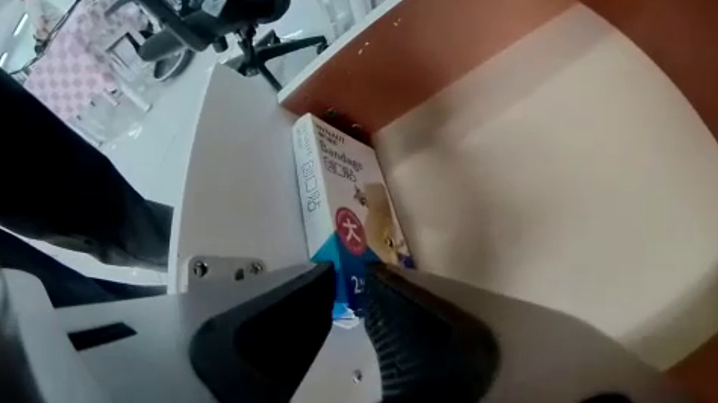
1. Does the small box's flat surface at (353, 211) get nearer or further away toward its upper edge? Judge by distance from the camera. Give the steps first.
Normal (right, down, forward): (0.72, -0.37, -0.58)
Result: further away
